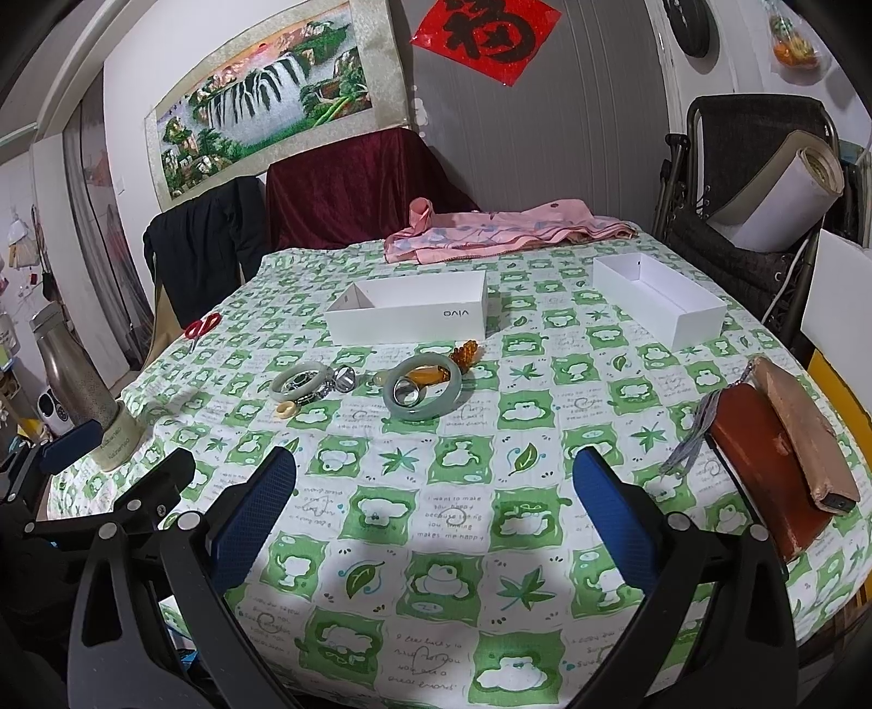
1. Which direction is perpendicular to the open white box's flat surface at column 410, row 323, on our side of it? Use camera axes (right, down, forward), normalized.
[-0.18, 0.55, -0.82]
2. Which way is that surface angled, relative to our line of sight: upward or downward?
Down
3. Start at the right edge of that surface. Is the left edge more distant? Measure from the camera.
Yes
